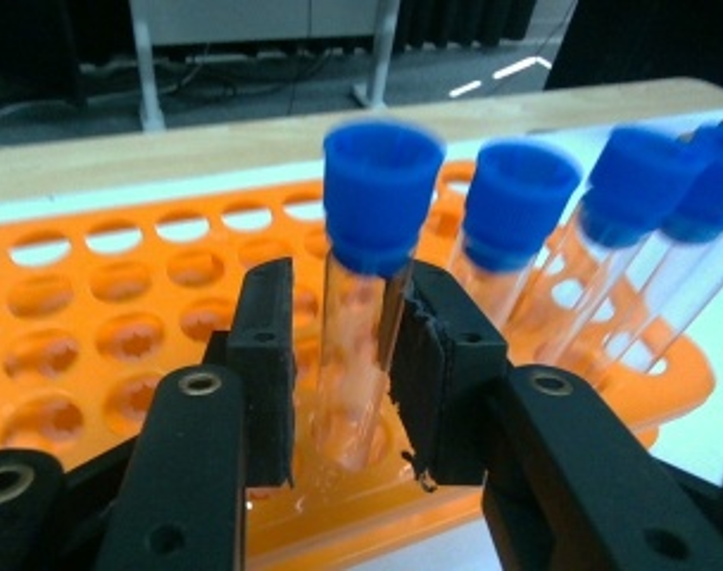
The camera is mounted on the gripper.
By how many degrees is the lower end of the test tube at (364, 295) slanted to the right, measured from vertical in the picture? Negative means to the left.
-8
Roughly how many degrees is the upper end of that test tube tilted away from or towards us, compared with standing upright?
Away by 1 degree.
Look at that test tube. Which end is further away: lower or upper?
Lower.
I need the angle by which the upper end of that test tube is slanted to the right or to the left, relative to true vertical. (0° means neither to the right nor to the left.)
Left by 3 degrees.
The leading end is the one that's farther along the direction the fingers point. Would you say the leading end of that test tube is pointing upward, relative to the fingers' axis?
No.
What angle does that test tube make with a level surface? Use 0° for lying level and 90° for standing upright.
87 degrees.
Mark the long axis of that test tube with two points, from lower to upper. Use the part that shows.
(339, 468) and (389, 122)
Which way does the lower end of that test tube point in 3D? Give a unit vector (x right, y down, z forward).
[-0.10, 0.74, 0.67]
